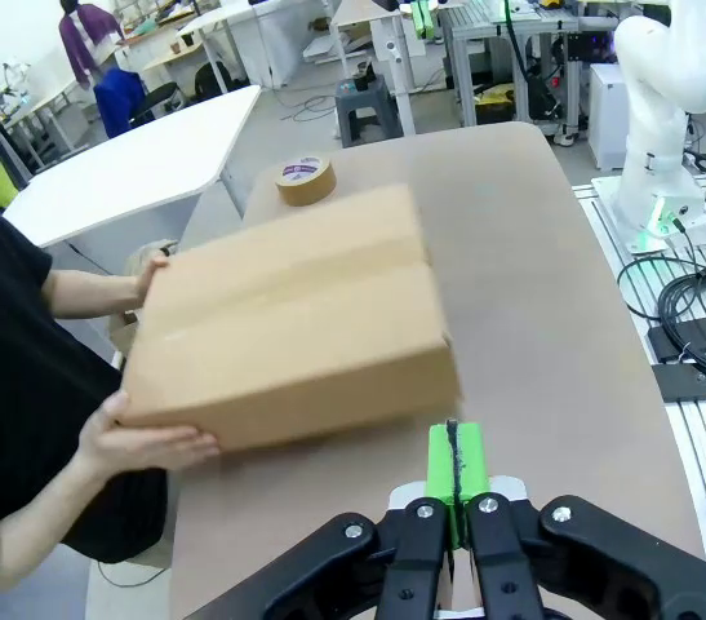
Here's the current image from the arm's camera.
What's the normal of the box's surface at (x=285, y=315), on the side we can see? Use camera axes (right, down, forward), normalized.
(-0.31, -0.62, -0.72)

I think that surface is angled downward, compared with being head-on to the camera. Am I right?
No

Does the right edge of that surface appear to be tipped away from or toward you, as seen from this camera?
Toward

